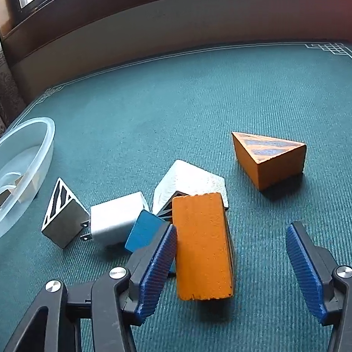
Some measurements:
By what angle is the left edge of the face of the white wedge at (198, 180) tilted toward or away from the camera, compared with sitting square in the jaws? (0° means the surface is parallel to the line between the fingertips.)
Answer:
toward by 37°
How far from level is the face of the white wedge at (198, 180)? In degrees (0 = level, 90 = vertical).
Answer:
44°
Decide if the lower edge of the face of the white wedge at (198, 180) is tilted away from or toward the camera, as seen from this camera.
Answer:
toward
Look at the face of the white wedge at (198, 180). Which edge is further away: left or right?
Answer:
right
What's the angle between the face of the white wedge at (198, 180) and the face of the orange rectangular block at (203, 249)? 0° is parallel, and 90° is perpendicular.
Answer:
48°
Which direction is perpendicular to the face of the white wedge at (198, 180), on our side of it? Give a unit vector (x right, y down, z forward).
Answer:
x=0.46, y=-0.58, z=-0.68
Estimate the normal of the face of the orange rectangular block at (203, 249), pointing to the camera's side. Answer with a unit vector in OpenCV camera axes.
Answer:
x=-0.32, y=-0.41, z=-0.85
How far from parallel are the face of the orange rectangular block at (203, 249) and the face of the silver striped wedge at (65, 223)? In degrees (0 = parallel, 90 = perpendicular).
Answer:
80°
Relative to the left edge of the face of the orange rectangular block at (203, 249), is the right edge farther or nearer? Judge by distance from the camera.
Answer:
nearer
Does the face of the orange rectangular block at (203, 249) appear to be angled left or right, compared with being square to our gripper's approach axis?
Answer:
left
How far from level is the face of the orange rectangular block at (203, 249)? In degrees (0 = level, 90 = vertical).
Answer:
17°
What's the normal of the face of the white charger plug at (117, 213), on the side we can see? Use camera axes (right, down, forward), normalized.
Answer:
x=-0.23, y=-0.65, z=-0.73
